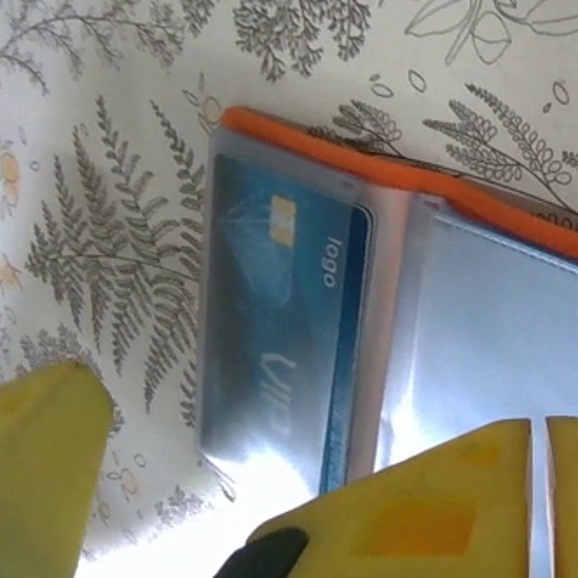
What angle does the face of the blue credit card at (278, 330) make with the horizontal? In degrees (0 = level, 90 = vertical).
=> 2 degrees
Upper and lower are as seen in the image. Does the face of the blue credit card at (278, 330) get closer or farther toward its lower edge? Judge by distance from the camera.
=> Farther
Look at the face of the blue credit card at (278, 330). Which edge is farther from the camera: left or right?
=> The left edge
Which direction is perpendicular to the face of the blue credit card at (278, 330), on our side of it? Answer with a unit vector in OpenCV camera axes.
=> x=-0.78, y=0.23, z=-0.58
